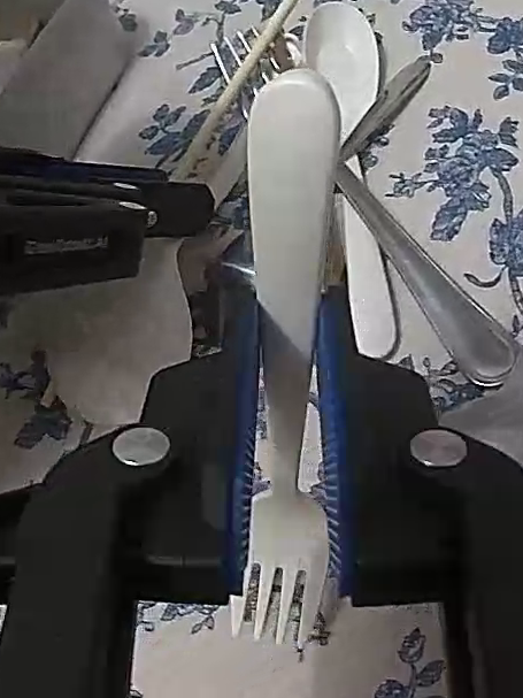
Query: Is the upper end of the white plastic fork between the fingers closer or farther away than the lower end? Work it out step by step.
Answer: Ends: upper (290, 69); lower (284, 646)
Axis, lower to upper (right, down, forward): x=-0.02, y=-0.70, z=-0.71
Result: Closer
